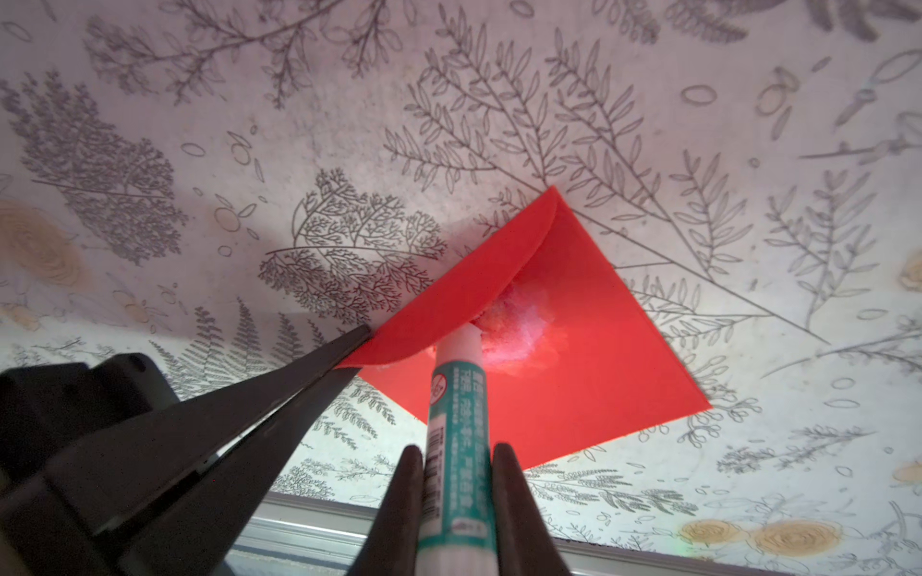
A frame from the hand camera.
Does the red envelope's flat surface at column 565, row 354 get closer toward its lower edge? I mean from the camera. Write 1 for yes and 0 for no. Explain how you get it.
Normal (right, down, forward): [-0.05, 0.58, -0.81]
Result: 0
